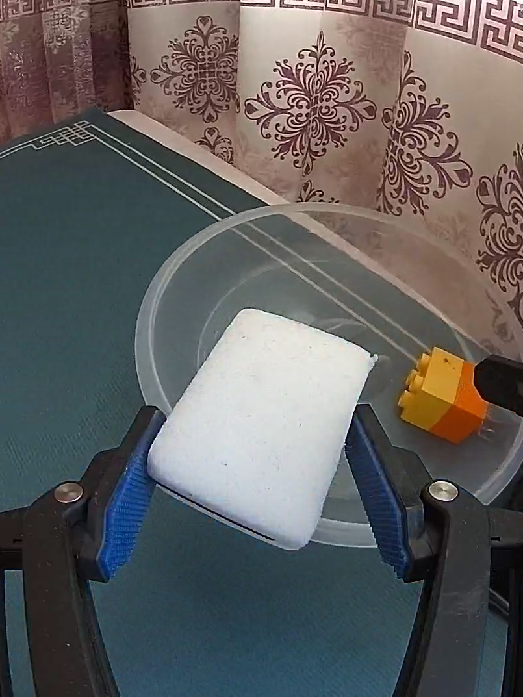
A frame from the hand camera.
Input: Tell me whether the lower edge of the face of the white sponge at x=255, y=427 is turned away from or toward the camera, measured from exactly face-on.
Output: toward
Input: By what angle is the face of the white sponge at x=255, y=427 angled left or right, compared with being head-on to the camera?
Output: 4 degrees right
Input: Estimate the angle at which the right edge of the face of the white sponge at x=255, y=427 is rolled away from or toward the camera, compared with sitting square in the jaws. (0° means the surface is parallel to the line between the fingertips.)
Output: 4 degrees away
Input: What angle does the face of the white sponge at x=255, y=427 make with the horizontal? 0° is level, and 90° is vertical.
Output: 6 degrees
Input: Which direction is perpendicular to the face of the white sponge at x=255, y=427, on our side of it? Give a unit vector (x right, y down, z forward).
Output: x=0.08, y=-0.50, z=-0.86
